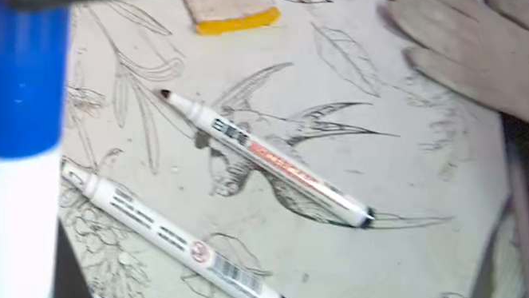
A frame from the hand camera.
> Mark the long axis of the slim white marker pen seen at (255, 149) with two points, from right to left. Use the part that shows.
(372, 222) and (160, 90)
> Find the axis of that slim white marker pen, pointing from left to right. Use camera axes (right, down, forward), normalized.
(0.84, 0.46, 0.28)
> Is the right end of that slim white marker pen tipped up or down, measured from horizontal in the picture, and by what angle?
Down by 32°
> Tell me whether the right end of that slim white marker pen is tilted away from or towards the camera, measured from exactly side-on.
Away
